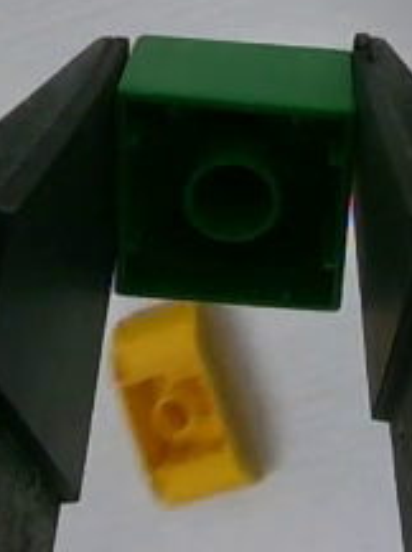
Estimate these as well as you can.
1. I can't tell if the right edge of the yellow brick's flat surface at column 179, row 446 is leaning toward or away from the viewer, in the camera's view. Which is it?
toward
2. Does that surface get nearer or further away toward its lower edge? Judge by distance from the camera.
further away
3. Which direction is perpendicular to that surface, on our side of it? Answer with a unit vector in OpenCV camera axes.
(-0.35, 0.24, -0.91)
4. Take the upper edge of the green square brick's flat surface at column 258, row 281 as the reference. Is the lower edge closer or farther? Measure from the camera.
farther
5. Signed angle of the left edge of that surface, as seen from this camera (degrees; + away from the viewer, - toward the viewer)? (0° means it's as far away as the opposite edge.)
5
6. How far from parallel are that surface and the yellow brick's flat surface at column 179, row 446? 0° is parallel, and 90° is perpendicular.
26 degrees
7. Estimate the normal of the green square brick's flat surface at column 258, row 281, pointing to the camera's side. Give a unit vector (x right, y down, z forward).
(-0.11, 0.60, -0.79)
